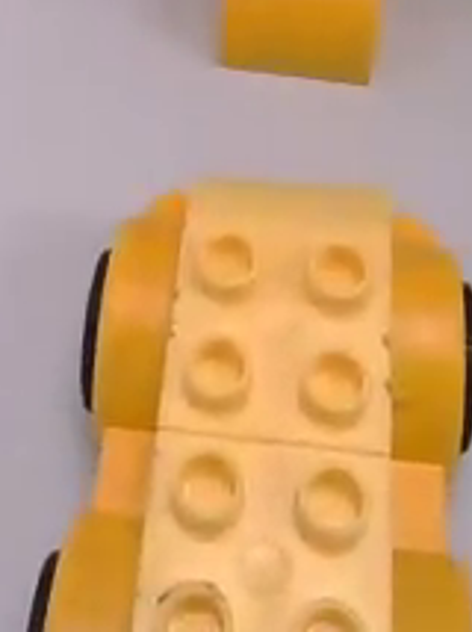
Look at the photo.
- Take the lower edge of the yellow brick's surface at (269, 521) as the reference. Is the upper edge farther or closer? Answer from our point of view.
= farther
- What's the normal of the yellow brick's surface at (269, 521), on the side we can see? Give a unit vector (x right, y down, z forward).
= [-0.01, -0.42, -0.91]
